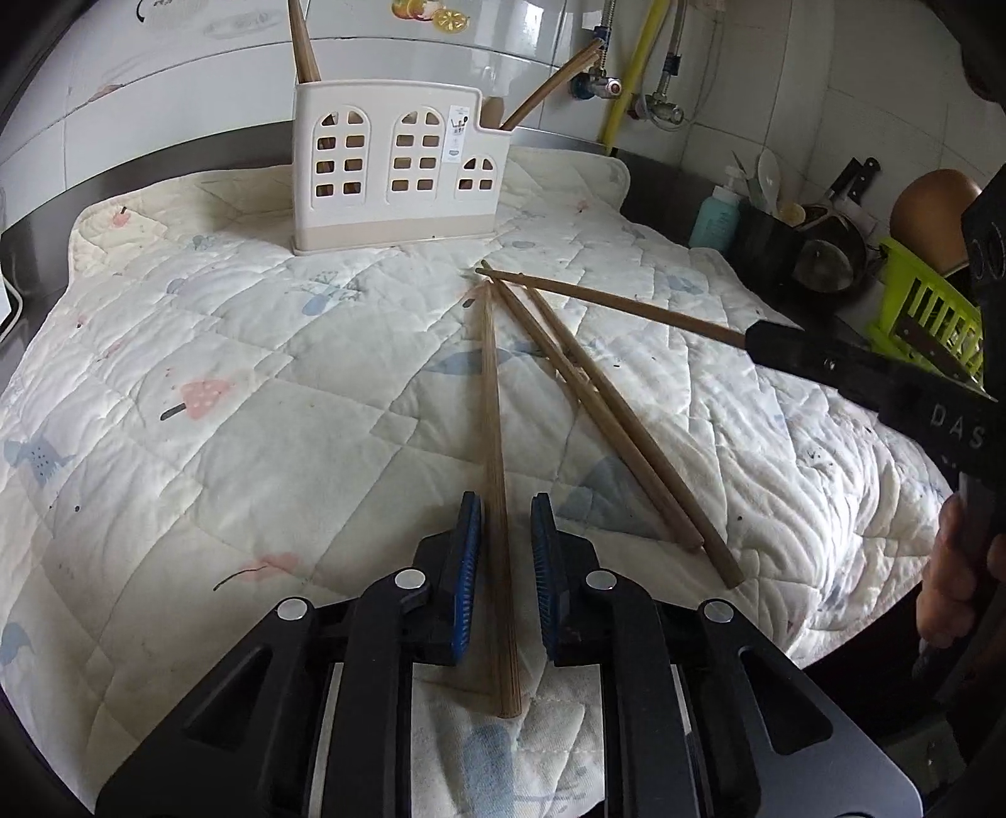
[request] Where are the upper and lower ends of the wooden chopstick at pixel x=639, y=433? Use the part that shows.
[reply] x=526, y=289 and x=738, y=584
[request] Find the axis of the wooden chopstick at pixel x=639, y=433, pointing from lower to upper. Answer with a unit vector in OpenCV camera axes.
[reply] [-0.31, -0.66, 0.68]
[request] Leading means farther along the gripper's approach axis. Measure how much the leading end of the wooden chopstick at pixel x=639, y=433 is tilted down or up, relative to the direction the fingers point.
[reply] up by 29°
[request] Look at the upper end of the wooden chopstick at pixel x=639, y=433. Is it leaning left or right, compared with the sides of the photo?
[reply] left
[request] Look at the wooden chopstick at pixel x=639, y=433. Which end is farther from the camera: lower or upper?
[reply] the upper end
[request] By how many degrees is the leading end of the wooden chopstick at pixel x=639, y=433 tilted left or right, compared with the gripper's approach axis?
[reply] left by 21°
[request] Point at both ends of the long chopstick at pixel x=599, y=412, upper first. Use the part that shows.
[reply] x=494, y=280 and x=697, y=549
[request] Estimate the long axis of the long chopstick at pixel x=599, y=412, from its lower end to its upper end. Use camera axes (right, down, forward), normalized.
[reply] [-0.36, -0.67, 0.65]
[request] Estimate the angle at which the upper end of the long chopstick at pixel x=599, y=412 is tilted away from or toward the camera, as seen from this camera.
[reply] away from the camera by 40°
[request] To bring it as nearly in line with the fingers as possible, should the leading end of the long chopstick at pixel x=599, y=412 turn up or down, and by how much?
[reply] turn it down by 30°
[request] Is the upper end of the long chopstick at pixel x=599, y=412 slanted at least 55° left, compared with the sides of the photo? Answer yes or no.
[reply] no
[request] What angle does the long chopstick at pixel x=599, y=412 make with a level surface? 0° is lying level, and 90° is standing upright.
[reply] 0°
